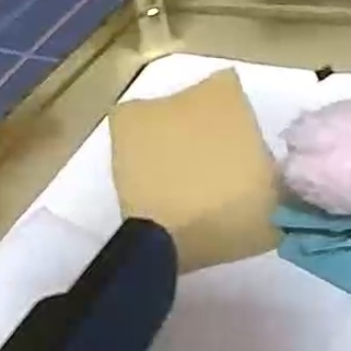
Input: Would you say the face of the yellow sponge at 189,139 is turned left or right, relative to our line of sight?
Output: Left
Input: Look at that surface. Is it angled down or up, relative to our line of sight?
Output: Up
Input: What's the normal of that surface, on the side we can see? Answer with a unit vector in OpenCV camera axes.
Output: [-0.21, -0.69, -0.69]
